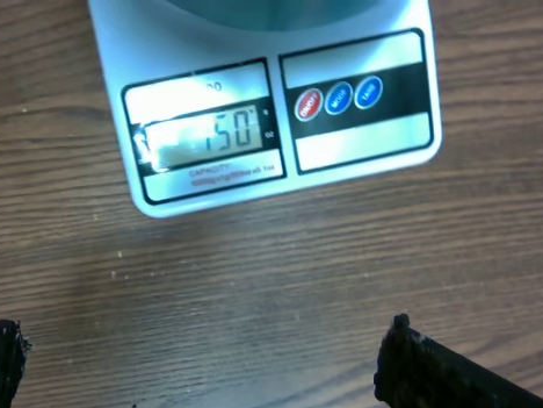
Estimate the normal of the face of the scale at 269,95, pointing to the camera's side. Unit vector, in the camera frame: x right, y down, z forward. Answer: (0.20, 0.13, -0.97)
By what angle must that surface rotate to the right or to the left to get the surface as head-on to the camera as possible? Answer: Turn it left by 11 degrees
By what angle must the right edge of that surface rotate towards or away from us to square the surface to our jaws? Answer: Turn it towards us by 2 degrees
